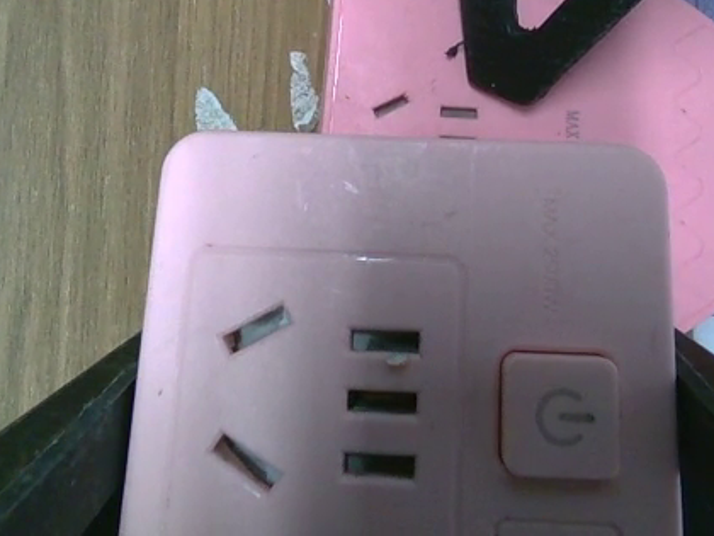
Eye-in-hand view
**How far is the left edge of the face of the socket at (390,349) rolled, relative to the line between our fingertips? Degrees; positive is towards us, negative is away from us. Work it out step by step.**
Normal (right, down, forward): [-0.09, -0.02, -1.00]
Line between the fingertips: [1.00, 0.00, -0.06]
Result: -1

